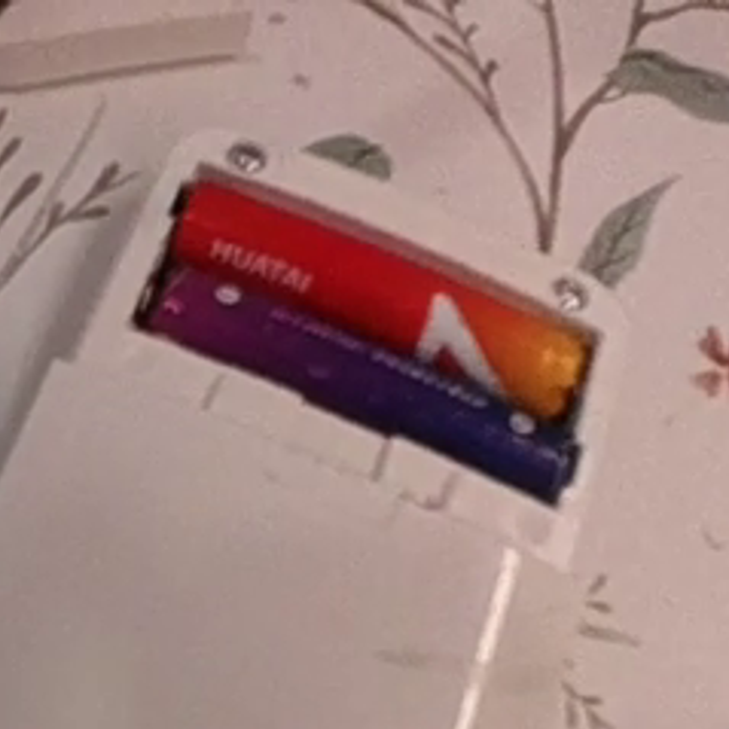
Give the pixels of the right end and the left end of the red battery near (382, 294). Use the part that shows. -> (580, 387) and (179, 216)
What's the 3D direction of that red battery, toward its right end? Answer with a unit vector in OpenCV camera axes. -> x=0.92, y=0.38, z=0.07
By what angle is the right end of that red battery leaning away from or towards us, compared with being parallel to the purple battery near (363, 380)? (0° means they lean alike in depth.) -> Towards us by 2 degrees
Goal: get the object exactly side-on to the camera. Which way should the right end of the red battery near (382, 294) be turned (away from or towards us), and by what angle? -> Turn it towards us by 4 degrees
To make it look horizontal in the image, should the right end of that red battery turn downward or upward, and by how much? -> Turn it upward by 23 degrees
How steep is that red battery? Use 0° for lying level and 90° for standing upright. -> 0 degrees
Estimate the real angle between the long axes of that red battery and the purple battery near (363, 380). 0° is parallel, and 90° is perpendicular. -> 2 degrees
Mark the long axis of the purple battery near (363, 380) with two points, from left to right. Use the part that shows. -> (149, 297) and (572, 477)
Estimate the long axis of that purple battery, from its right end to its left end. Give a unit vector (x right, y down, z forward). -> x=-0.92, y=-0.38, z=-0.10
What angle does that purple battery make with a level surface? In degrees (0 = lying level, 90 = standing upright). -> 1 degree
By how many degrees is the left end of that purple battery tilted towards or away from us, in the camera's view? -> Towards us by 6 degrees
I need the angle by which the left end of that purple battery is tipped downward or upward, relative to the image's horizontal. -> Upward by 23 degrees
